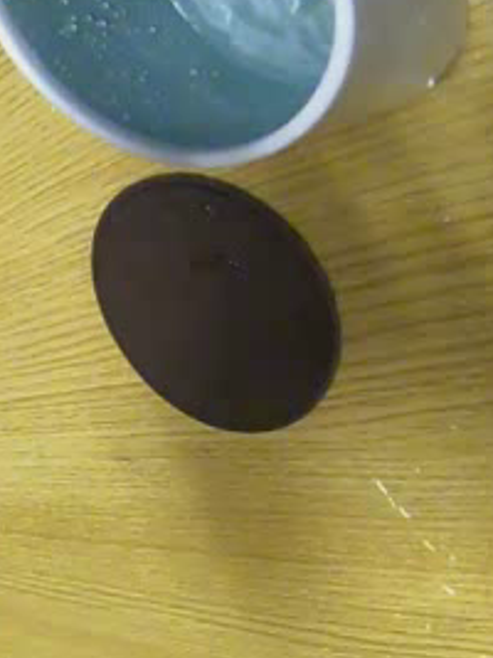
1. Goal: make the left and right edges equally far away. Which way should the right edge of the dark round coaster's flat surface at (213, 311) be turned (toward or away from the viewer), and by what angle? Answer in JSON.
{"turn": "away", "degrees": 27}
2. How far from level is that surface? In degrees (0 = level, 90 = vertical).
3 degrees
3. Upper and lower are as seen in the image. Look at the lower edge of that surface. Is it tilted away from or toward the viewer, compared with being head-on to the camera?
away
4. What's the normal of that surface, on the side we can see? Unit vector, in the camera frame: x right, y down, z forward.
[-0.39, 0.36, -0.85]
